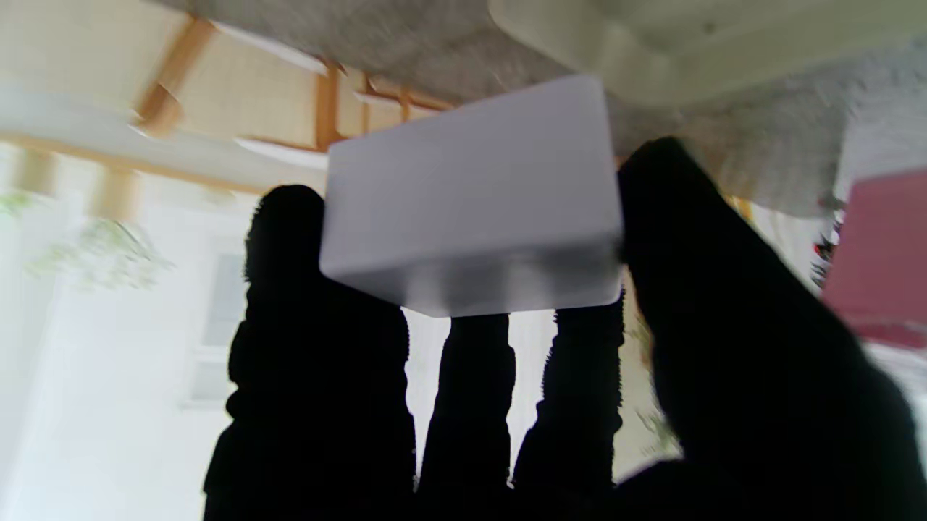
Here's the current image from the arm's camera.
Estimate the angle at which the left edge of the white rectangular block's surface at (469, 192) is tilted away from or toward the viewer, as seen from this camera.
18 degrees away from the viewer.

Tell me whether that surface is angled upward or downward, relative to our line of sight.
Upward.

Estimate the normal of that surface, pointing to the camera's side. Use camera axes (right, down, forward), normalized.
(-0.30, -0.18, -0.94)

